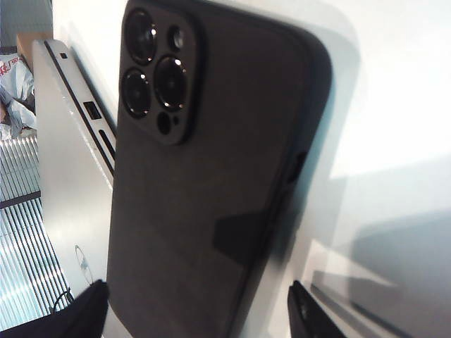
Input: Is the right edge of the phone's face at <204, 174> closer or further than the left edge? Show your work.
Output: Normal (right, down, forward): (-0.67, 0.24, -0.70)
Result: Closer
